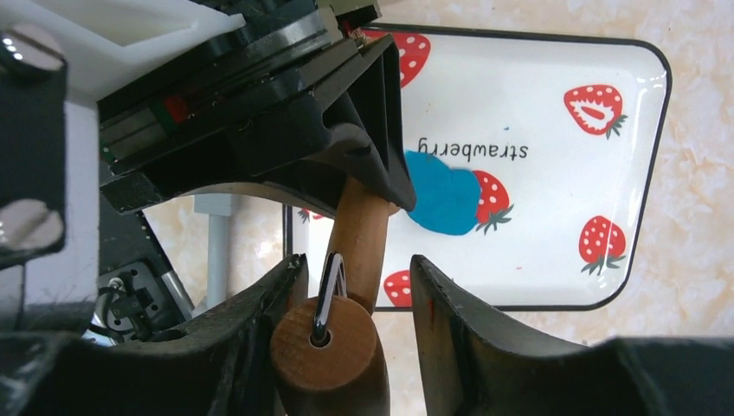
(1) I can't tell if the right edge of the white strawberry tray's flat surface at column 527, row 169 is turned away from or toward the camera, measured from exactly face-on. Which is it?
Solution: away
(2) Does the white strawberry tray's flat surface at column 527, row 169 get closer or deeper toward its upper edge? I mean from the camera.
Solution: closer
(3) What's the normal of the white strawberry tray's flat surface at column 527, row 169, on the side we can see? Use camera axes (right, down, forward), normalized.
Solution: (0.07, 0.23, -0.97)
